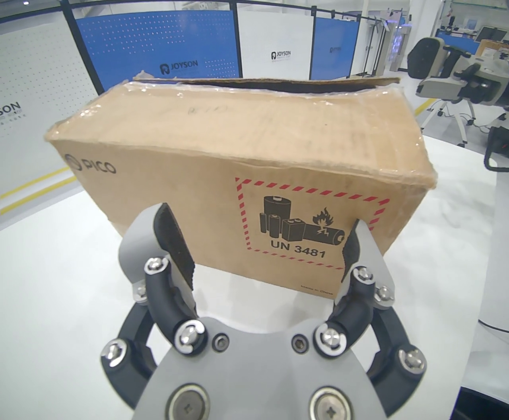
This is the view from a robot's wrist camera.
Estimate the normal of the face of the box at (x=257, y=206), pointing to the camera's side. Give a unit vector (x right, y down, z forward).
(-0.26, 0.69, -0.68)

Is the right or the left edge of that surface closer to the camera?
right

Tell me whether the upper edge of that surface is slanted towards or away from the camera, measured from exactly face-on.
towards

